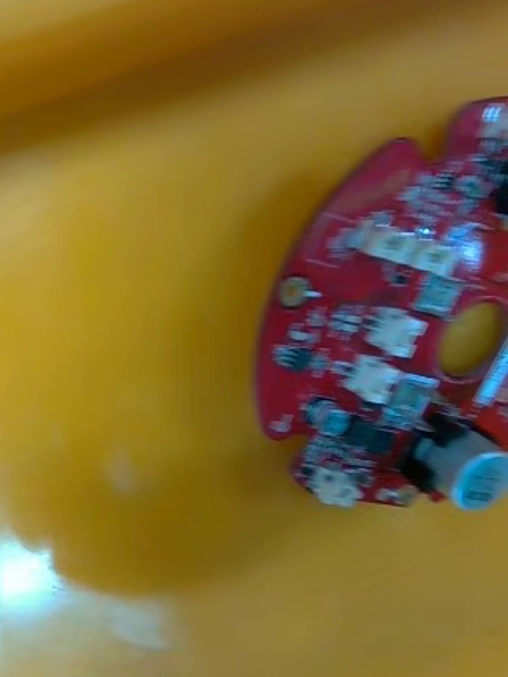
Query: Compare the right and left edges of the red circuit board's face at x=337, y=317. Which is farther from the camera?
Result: The right edge.
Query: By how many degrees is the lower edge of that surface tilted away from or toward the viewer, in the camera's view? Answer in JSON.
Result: {"direction": "away", "degrees": 23}
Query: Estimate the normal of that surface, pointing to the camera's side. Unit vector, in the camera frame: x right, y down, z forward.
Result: [0.39, 0.36, -0.85]
